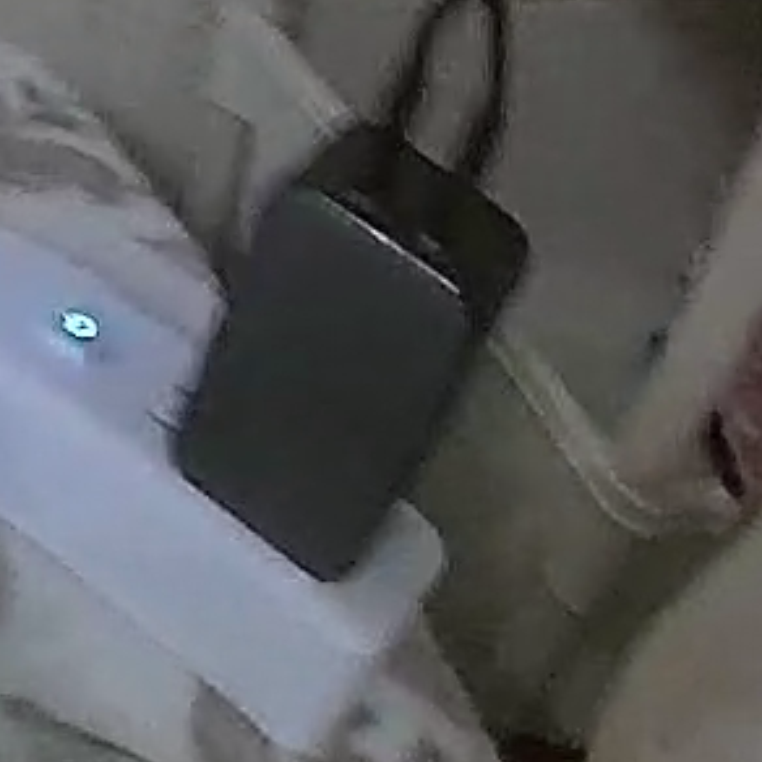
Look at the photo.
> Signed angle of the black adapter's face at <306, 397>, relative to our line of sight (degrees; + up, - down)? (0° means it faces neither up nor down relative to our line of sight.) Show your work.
Normal (right, down, forward): (-0.31, 0.44, -0.84)
Result: -29
